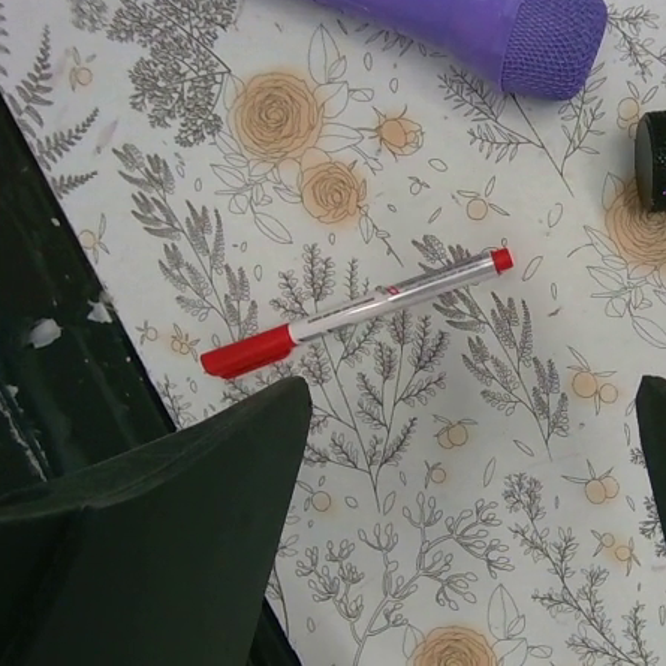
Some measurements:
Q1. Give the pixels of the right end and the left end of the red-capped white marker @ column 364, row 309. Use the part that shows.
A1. column 510, row 254 and column 205, row 370

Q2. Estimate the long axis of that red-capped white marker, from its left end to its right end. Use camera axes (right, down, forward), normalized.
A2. (0.90, -0.35, -0.25)

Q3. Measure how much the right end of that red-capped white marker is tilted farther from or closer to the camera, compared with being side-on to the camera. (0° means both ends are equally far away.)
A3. Closer by 12°

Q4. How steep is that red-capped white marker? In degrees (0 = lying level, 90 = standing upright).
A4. 3°

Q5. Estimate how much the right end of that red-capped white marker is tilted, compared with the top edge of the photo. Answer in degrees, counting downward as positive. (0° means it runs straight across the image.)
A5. -21

